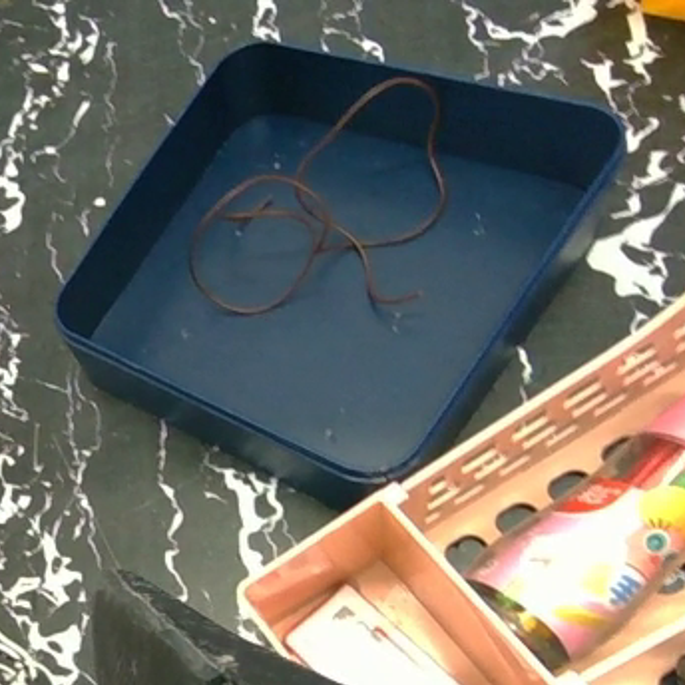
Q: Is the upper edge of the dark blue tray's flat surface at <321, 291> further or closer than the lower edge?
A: Further.
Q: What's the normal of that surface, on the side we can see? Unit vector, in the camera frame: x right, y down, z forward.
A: (-0.06, -0.45, -0.89)
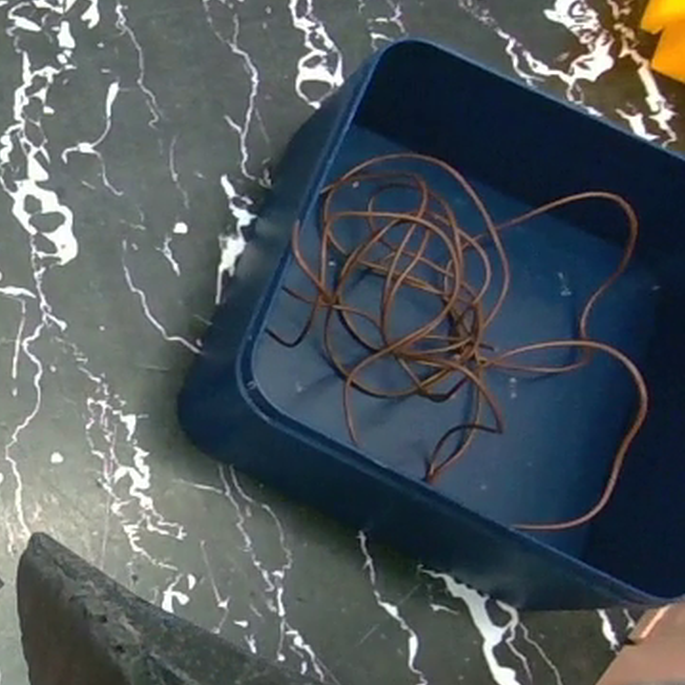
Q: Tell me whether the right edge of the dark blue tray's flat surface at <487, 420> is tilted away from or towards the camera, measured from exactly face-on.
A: Away.
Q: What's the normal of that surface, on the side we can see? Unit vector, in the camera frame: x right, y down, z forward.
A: (0.52, -0.31, -0.80)
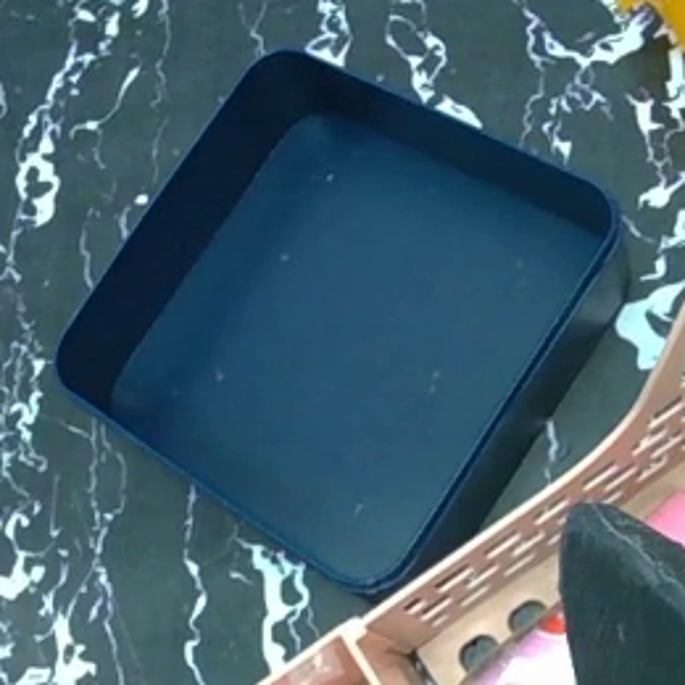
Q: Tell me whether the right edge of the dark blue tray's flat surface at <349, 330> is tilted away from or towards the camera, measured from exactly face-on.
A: Towards.
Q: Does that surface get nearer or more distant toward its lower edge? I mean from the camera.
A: Nearer.
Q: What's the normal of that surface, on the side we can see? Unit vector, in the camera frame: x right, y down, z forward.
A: (-0.28, -0.34, -0.90)
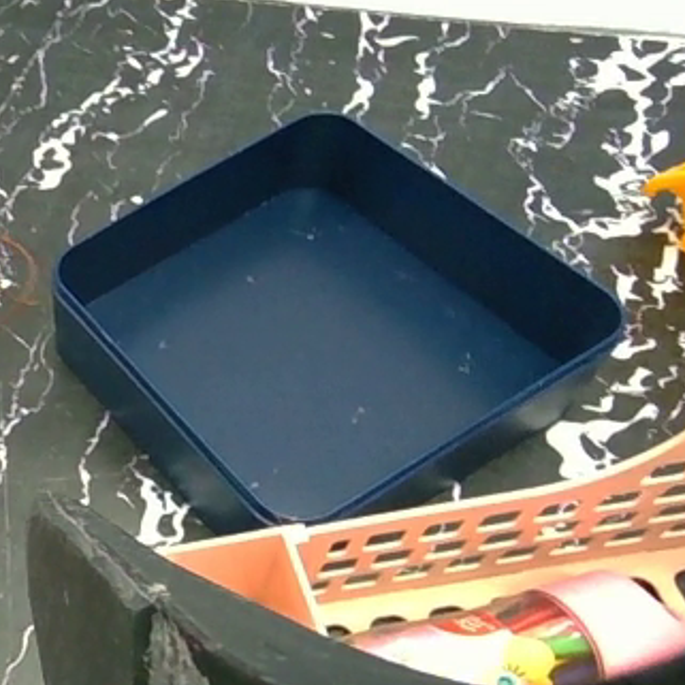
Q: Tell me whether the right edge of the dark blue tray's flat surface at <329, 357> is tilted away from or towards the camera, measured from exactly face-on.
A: Away.
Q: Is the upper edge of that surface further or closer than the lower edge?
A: Further.
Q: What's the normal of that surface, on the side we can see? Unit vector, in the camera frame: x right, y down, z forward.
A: (0.17, -0.58, -0.80)
